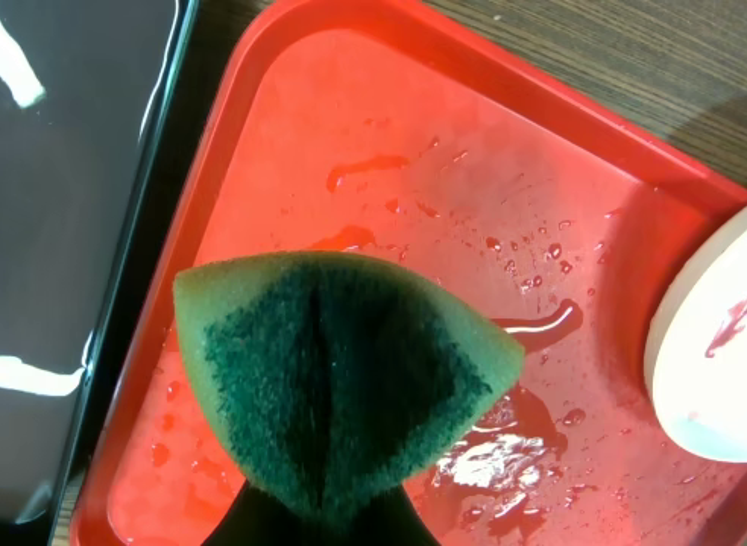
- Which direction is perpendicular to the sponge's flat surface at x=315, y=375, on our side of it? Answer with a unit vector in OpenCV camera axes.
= x=0.17, y=-0.30, z=-0.94
